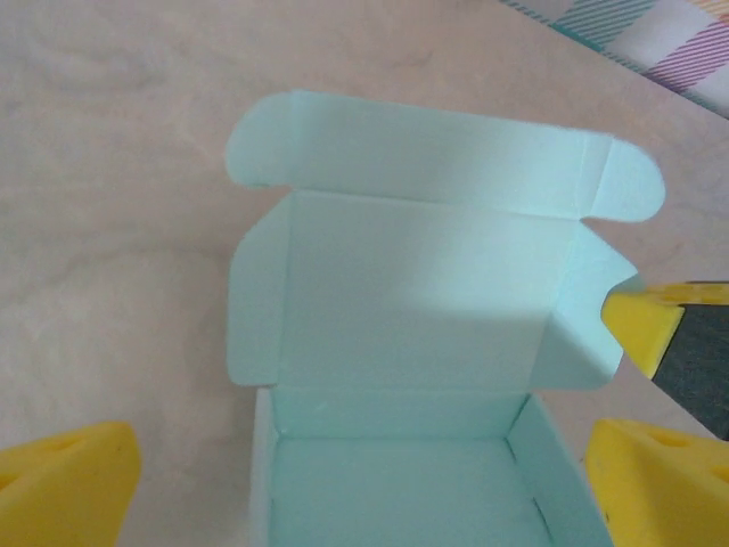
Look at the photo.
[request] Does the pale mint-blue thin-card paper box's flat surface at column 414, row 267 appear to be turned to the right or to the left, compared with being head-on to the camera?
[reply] To the right.
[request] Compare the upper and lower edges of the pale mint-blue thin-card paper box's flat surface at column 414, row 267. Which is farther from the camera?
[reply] The lower edge.
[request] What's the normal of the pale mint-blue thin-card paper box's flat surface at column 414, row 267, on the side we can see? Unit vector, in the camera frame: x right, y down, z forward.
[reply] [0.19, 0.42, -0.89]
